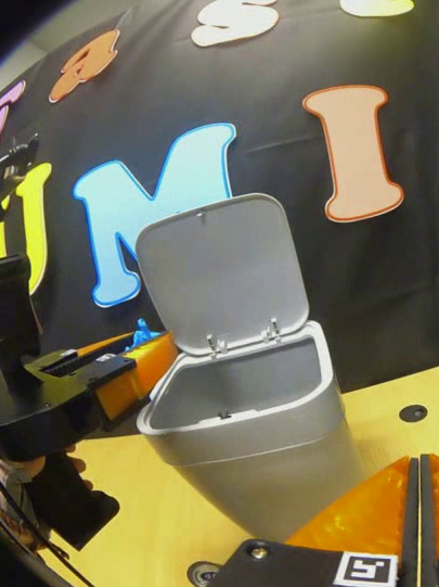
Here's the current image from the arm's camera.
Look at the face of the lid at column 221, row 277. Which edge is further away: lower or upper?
lower
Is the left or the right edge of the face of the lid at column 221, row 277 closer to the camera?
right
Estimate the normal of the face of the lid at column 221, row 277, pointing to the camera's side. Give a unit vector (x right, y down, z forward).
(-0.19, 0.36, -0.91)
